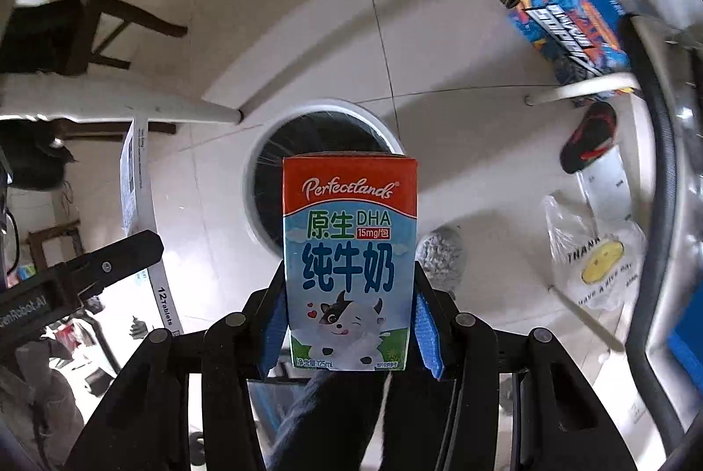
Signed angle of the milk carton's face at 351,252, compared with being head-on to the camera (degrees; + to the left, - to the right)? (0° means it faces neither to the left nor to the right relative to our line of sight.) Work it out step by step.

Normal (right, down, forward): x=0.00, y=0.11, z=-0.99
Result: 0

